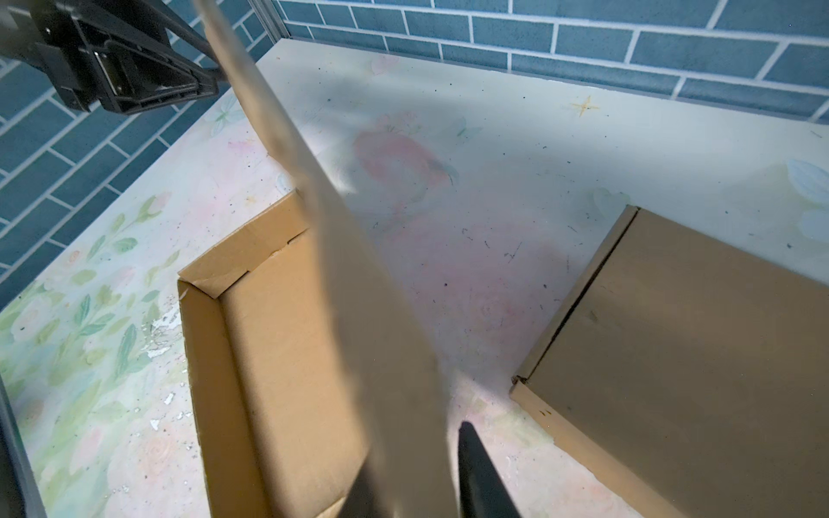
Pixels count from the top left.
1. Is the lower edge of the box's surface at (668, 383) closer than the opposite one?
Yes
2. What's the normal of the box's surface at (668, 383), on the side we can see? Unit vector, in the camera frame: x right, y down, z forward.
[-0.27, -0.47, -0.84]
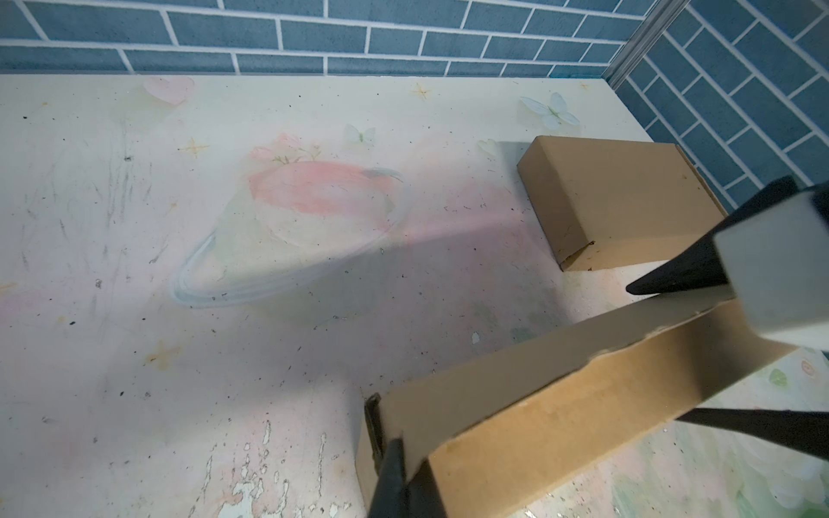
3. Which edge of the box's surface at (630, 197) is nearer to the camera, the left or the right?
Left
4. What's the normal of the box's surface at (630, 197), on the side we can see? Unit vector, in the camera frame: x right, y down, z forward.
[0.26, -0.47, -0.84]
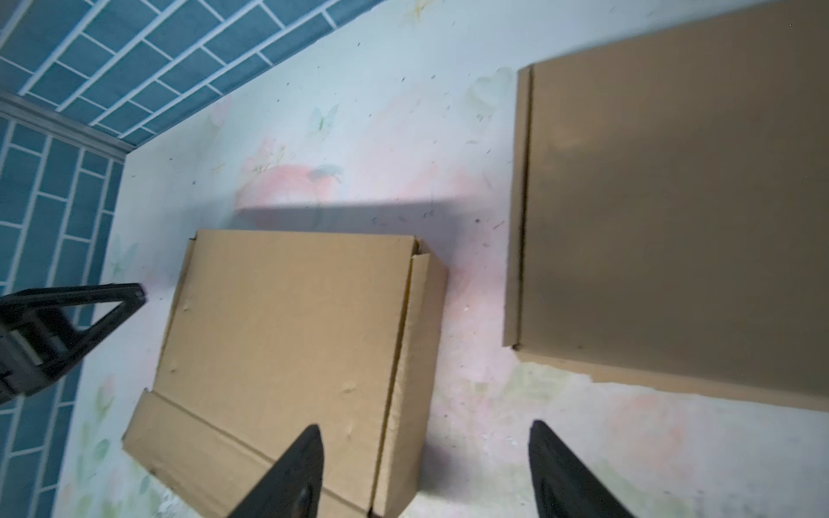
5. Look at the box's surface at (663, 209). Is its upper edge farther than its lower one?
Yes
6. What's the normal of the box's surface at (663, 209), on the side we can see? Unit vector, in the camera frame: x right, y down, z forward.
[-0.46, -0.21, -0.86]
